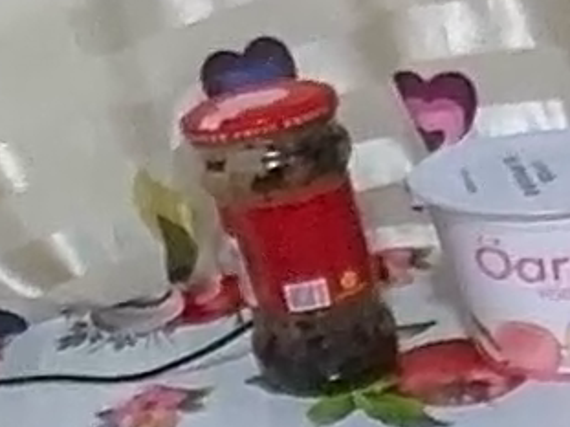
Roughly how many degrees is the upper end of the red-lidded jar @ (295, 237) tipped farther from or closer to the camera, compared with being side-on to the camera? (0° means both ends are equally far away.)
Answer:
Closer to the camera by 20 degrees.
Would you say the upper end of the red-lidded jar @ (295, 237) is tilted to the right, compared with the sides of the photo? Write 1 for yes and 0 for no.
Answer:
0
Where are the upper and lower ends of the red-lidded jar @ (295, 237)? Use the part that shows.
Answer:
(247, 87) and (337, 390)
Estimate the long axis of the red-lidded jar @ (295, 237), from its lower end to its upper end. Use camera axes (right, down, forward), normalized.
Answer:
(-0.24, -0.92, -0.32)
